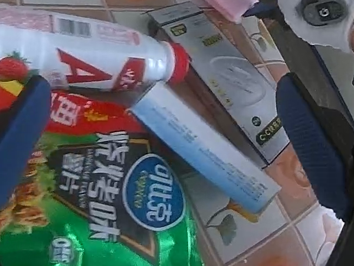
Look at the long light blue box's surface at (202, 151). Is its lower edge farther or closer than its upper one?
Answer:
farther
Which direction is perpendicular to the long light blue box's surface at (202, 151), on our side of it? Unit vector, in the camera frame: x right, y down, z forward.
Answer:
(-0.03, 0.21, -0.98)
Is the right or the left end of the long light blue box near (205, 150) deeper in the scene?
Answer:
right
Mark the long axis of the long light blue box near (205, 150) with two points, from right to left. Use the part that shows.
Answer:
(268, 205) and (144, 93)
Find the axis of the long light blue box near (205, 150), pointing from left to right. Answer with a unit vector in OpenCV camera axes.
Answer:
(0.71, 0.69, 0.14)
